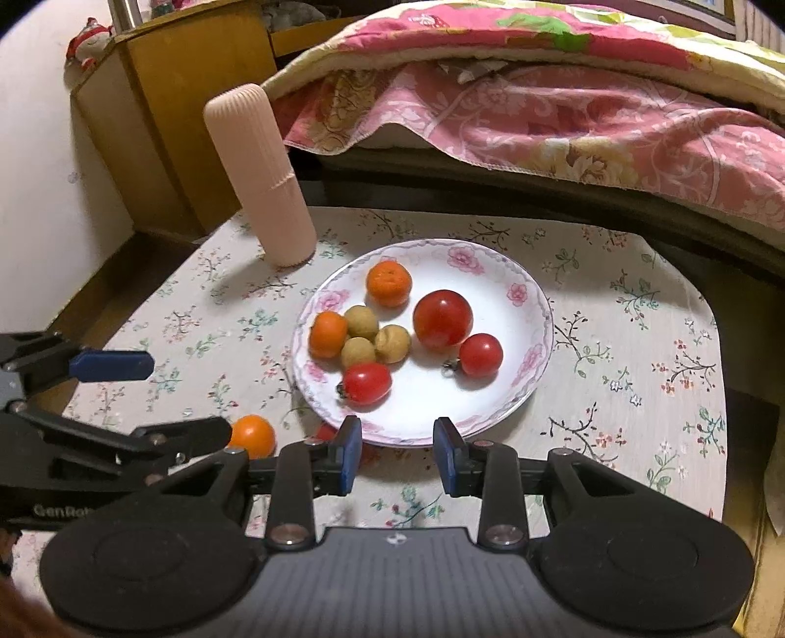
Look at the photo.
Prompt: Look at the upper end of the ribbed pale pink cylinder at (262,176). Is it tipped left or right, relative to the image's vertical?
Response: Left.

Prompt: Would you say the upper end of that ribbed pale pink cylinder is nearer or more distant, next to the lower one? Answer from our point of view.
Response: Nearer.

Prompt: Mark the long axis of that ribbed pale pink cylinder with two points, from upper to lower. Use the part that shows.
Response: (228,91) and (299,262)

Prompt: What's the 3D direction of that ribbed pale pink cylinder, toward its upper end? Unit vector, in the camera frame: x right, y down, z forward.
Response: x=-0.17, y=-0.64, z=-0.75

